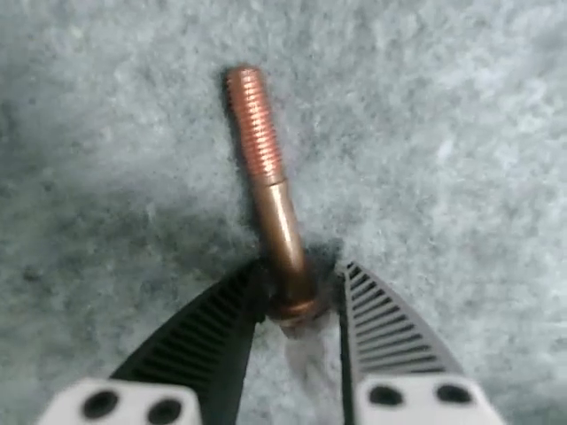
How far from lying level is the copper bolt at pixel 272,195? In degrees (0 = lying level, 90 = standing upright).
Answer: 4°
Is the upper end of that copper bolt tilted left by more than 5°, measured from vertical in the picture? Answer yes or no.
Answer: Yes
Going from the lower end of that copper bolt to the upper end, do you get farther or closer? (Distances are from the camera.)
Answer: Closer
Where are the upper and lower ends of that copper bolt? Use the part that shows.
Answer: 242,66 and 302,320
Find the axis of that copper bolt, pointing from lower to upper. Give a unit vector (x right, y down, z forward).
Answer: (-0.22, -0.94, -0.26)
